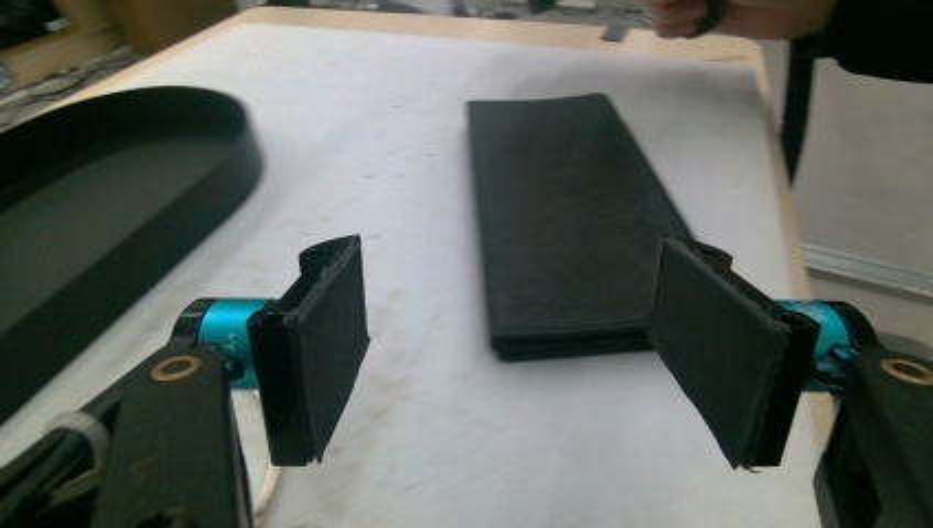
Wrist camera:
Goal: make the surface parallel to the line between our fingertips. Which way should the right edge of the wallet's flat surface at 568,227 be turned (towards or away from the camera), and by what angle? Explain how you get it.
Normal (right, down, forward): (-0.05, -0.71, -0.70)
Line between the fingertips: (1.00, 0.00, 0.00)
Result: turn it 3 deg away from the camera
